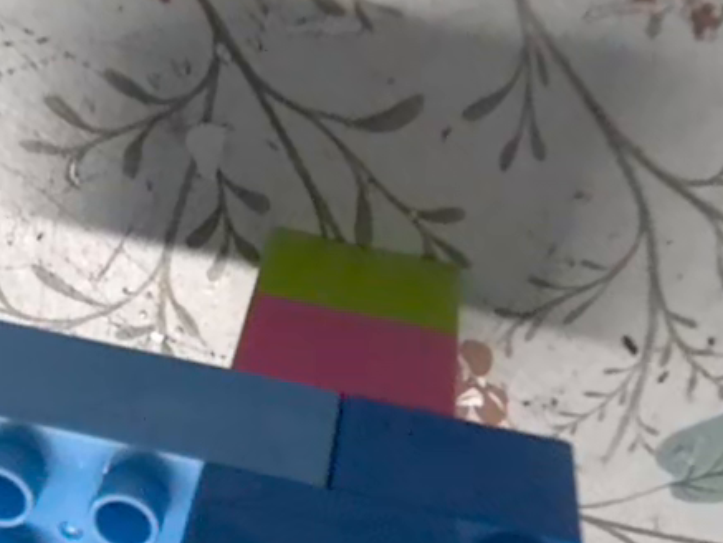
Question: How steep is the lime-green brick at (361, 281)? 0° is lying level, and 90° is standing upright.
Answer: 1 degree

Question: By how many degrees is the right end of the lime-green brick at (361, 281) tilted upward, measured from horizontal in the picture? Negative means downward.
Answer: -12

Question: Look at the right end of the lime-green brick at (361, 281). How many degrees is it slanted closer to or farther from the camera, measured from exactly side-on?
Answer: 0 degrees

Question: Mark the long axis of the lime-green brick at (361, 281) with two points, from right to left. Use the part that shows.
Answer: (462, 303) and (260, 259)

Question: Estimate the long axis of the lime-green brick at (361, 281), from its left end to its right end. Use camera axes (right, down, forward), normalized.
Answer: [0.98, 0.20, -0.01]

